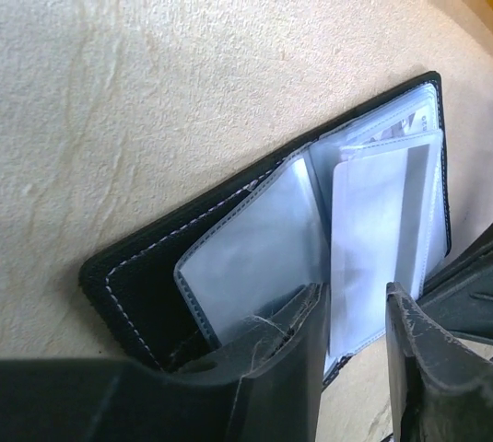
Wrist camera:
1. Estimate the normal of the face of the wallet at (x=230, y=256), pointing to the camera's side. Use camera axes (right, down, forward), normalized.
[0.54, 0.16, -0.83]
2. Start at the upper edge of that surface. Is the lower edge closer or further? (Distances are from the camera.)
further
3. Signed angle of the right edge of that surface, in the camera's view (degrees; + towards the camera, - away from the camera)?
-32
